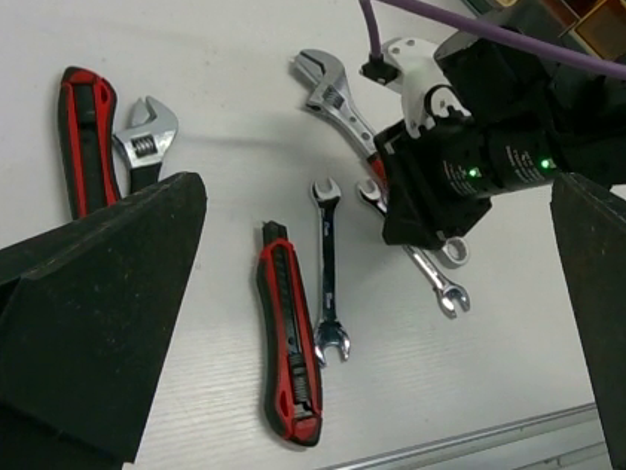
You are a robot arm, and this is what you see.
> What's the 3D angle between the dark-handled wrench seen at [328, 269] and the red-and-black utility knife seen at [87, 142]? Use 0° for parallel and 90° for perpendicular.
13 degrees
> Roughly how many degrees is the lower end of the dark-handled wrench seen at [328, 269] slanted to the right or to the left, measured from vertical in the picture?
Right by 1 degree
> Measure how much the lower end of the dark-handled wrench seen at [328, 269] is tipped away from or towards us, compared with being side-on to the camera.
Towards by 18 degrees
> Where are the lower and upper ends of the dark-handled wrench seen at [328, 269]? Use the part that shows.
[330, 366] and [326, 179]
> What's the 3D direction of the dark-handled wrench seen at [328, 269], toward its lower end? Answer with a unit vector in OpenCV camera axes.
(0.02, 0.93, -0.36)
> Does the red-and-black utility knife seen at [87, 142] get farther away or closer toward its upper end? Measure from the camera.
Farther away
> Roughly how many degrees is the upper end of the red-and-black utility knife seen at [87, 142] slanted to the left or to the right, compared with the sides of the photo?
Left by 3 degrees
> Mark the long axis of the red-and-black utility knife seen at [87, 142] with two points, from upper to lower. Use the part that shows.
[84, 67] and [91, 216]
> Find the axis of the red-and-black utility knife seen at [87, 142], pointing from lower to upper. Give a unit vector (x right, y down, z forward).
(-0.21, -0.94, 0.25)
